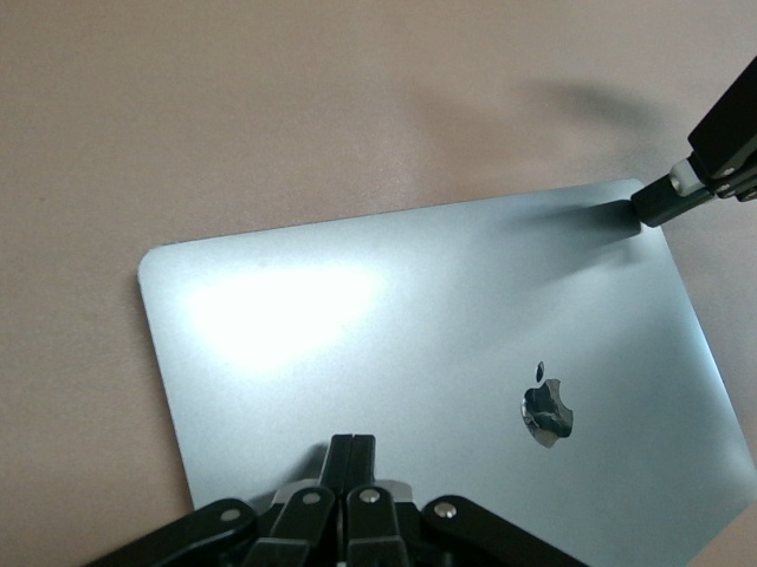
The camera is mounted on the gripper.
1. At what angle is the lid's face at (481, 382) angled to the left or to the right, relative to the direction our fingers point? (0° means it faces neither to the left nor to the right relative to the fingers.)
to the right by 28°
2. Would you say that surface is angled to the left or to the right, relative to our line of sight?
to the right
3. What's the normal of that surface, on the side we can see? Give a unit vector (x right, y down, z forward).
(0.43, -0.25, -0.87)
